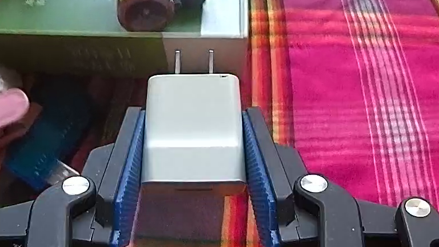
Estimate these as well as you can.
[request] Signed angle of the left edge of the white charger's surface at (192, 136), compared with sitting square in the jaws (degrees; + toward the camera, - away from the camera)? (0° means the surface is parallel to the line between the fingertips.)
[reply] 0
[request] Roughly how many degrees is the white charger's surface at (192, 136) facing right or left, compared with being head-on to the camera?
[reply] 0°
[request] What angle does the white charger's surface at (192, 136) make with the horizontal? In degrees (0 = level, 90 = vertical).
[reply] 6°
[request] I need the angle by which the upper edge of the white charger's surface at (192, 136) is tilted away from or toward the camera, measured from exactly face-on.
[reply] Away by 21°
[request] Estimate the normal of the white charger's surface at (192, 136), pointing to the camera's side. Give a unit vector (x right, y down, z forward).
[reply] (0.07, -0.40, -0.91)
